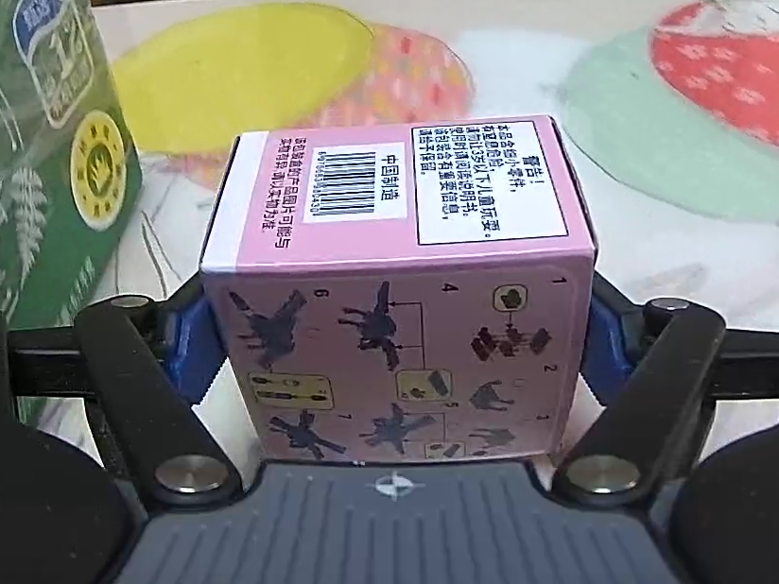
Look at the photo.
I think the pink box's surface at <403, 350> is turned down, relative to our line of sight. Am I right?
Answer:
yes
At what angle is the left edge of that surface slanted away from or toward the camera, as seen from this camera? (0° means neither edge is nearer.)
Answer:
0°
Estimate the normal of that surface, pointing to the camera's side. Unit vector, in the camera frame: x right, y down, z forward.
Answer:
[-0.02, 0.68, -0.73]
